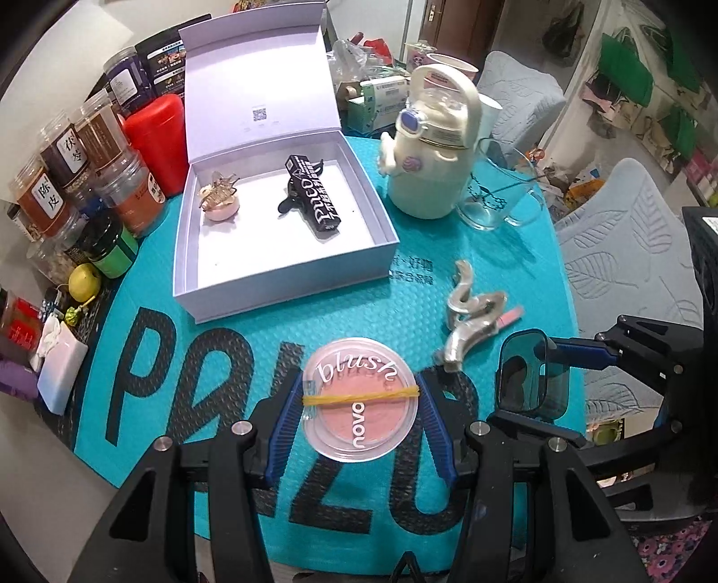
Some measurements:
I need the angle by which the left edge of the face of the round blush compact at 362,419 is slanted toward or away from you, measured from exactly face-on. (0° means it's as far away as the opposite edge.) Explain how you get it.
Normal (right, down, forward): x=0.02, y=-0.30, z=-0.95
Result: 2 degrees toward me
